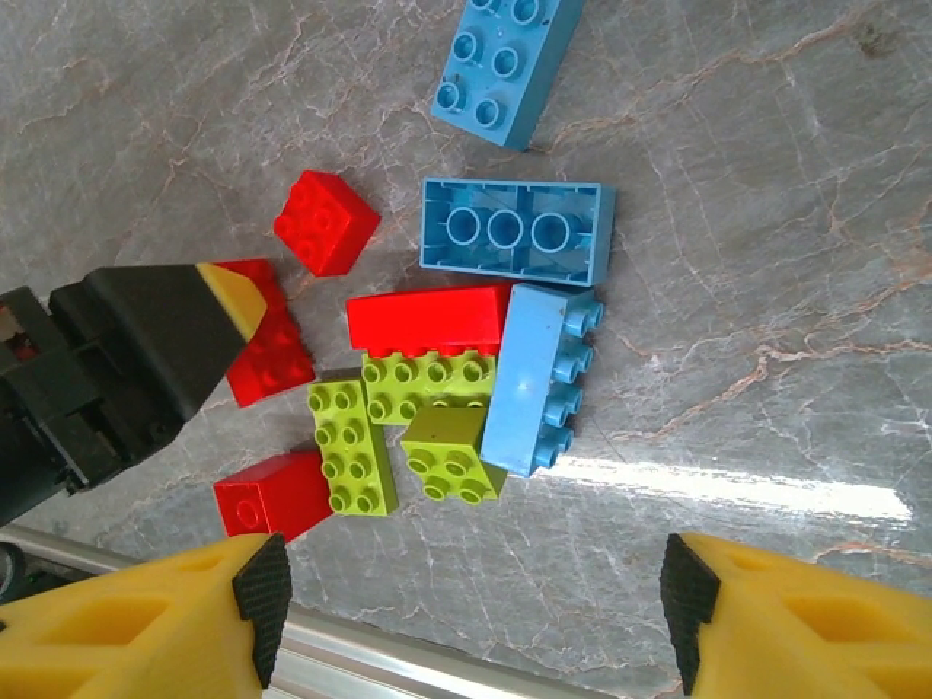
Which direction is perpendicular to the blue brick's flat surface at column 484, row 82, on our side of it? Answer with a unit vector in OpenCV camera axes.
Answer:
[-0.49, 0.18, -0.85]
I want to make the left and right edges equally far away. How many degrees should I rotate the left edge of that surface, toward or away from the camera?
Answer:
turn it toward the camera by 28°
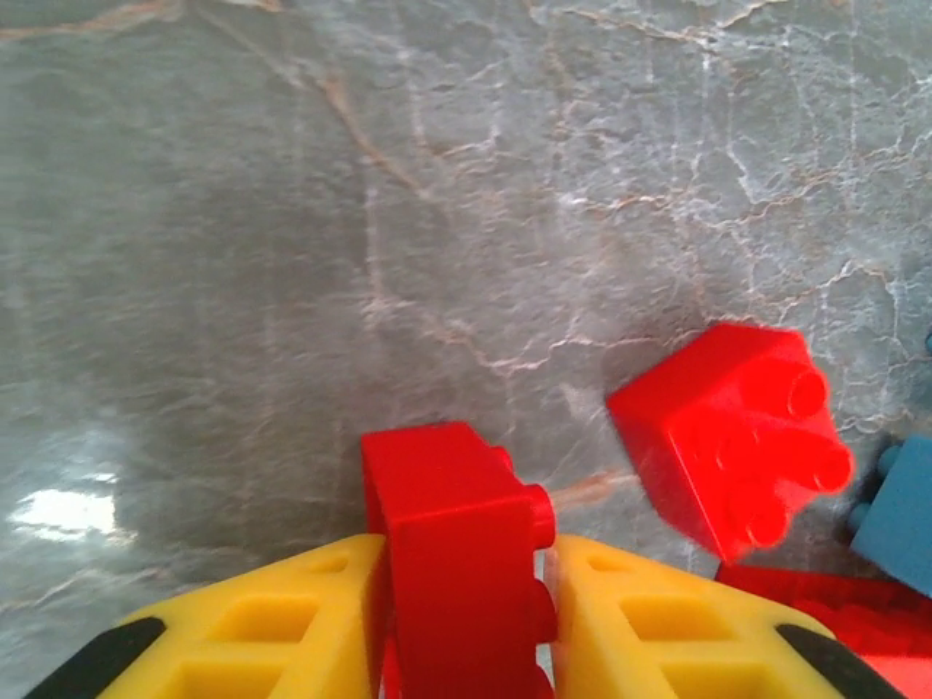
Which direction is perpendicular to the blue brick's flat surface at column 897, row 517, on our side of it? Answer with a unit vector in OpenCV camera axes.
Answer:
[-0.85, -0.39, -0.35]
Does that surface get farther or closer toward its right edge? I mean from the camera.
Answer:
closer
